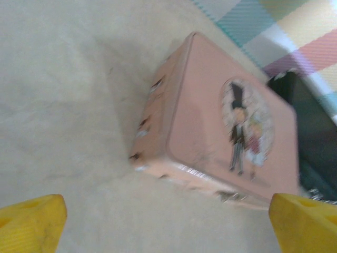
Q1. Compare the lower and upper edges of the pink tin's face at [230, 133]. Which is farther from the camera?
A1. the upper edge

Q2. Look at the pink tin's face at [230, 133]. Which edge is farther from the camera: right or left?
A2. the right edge

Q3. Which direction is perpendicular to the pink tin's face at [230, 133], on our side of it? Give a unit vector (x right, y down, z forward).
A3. (0.55, -0.24, -0.80)

